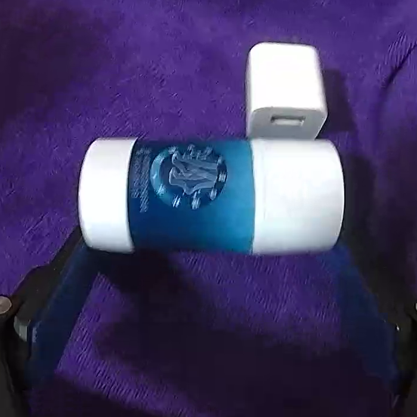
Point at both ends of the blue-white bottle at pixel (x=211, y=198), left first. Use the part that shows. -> (x=78, y=200) and (x=344, y=190)
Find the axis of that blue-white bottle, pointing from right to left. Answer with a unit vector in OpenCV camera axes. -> [-1.00, 0.03, 0.01]
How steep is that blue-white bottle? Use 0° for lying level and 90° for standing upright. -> 0°
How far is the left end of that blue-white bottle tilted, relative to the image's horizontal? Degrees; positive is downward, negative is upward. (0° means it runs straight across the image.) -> 2
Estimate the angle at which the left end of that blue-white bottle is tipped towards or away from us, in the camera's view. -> 0°
